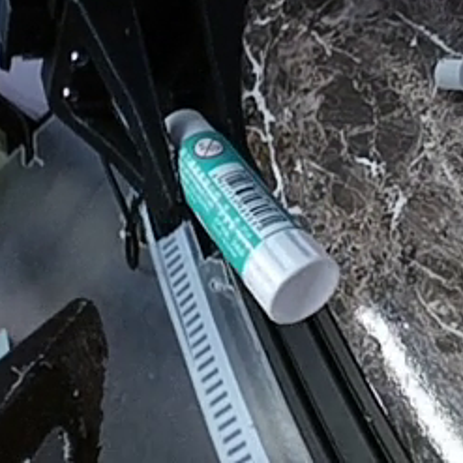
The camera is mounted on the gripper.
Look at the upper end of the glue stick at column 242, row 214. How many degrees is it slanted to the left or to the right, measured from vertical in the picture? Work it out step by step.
Ends: upper column 174, row 112; lower column 314, row 313
Result: Left by 35 degrees.
